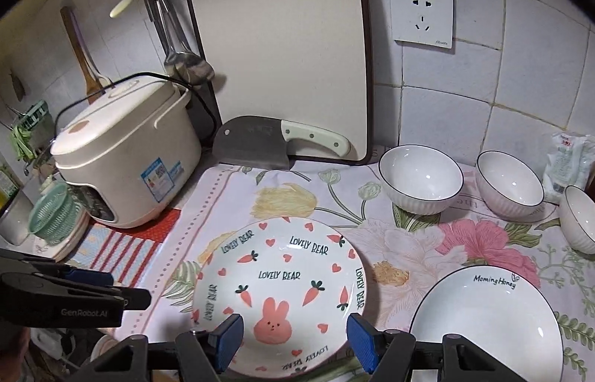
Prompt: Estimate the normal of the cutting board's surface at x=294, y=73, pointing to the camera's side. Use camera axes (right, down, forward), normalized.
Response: [-0.35, 0.55, -0.76]

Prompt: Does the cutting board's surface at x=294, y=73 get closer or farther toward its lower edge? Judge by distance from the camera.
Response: farther

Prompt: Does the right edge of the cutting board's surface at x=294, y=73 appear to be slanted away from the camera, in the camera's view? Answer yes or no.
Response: no

